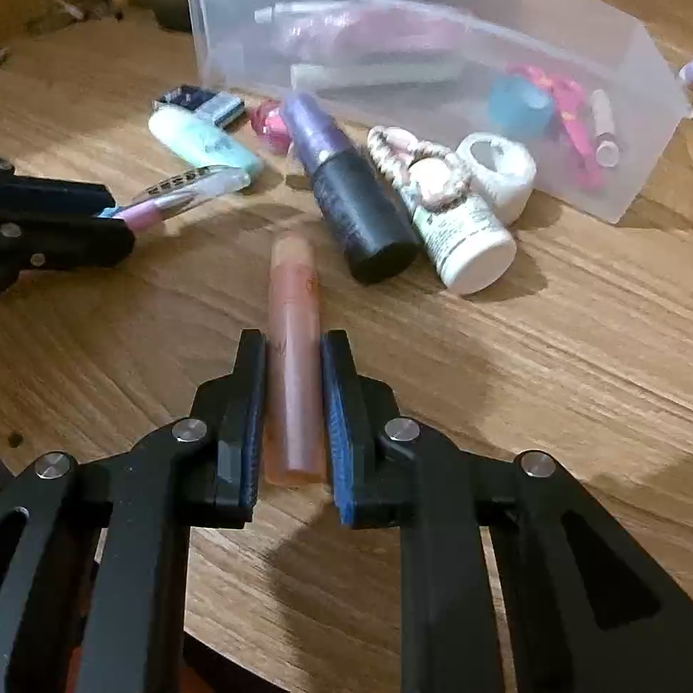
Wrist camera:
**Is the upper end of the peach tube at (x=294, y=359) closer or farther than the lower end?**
Farther.

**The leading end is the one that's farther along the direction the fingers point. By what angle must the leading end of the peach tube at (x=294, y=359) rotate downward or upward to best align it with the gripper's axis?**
Turn it 24 deg downward.

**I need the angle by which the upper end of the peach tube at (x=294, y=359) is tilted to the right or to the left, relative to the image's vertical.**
0 deg.

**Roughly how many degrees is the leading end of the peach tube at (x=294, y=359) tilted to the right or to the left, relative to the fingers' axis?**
1 deg to the right.

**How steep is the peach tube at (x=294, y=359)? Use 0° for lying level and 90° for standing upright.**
8 deg.

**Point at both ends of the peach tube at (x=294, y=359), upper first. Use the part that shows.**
(x=295, y=233) and (x=293, y=485)

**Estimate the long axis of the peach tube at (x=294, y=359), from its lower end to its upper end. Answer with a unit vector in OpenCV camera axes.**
(-0.08, -0.80, 0.59)

